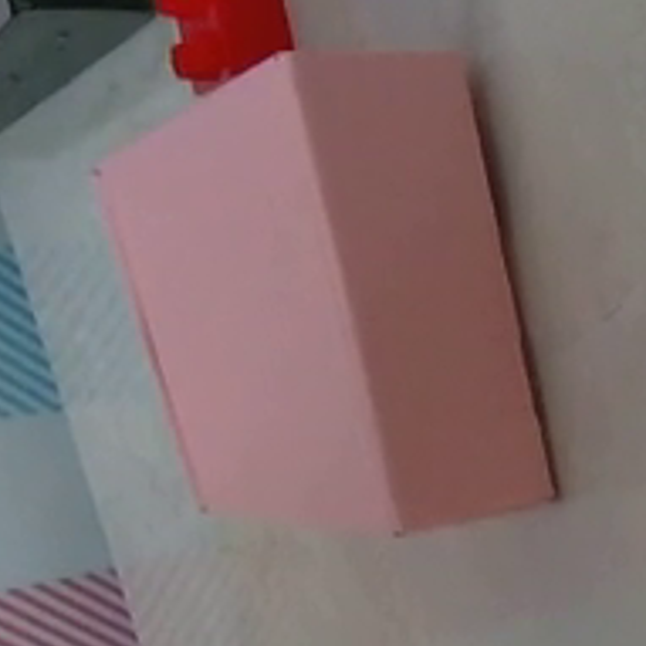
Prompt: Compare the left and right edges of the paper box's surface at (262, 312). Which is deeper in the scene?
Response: Left.

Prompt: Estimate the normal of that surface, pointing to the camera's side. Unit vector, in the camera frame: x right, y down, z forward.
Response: [-0.91, 0.18, -0.38]

